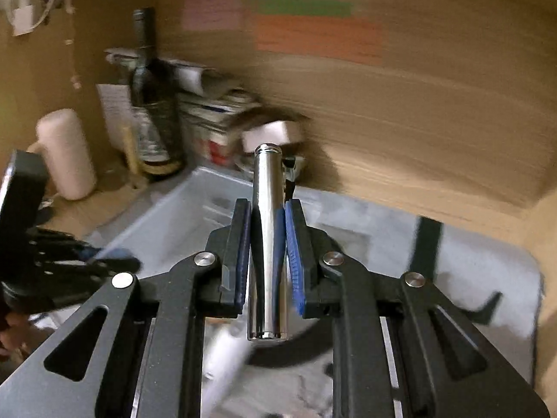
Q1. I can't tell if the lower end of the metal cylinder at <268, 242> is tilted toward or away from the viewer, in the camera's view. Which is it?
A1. toward

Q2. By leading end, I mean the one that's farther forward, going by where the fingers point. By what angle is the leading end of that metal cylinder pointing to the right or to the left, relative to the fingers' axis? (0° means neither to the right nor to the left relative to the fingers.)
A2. right by 1°

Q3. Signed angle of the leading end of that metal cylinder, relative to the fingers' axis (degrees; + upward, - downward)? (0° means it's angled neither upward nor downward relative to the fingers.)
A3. 31

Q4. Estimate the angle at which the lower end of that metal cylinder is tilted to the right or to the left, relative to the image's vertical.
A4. left by 1°

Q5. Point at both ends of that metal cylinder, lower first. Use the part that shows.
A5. <267, 340> and <269, 143>

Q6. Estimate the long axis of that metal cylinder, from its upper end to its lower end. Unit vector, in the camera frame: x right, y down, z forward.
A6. [0.01, 0.86, -0.50]

